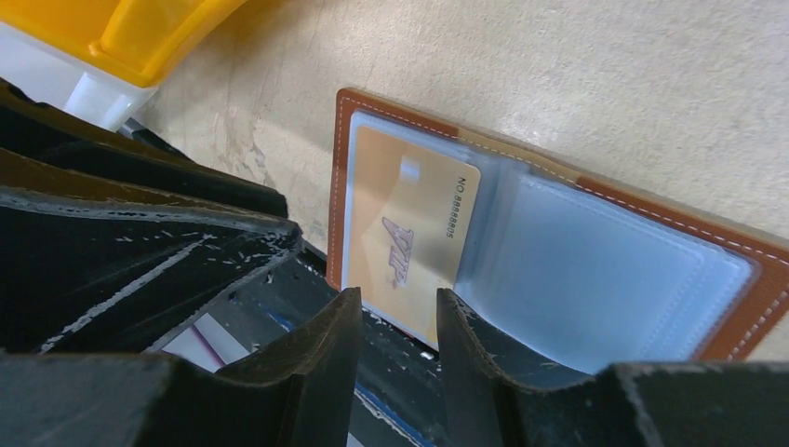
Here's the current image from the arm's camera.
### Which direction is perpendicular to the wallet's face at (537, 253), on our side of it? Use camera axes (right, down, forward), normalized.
x=-0.59, y=0.36, z=-0.72

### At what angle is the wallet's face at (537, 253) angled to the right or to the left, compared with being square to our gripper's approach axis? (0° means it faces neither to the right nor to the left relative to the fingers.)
37° left.

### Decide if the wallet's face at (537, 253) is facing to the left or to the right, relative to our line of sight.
Left.

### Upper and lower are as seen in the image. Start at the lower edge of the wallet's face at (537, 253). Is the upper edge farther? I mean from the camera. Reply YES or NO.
NO

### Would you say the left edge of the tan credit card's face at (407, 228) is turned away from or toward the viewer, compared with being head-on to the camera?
Away.

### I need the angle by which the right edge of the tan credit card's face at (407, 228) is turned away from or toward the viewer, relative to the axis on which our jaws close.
36° toward.

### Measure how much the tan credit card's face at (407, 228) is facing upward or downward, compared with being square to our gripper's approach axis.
19° up.

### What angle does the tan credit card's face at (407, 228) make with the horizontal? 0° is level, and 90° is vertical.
2°.

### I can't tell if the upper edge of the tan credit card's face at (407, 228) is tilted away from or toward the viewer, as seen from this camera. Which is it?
Toward.

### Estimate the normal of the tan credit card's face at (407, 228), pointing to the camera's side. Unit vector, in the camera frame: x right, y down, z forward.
x=-0.60, y=0.37, z=-0.71

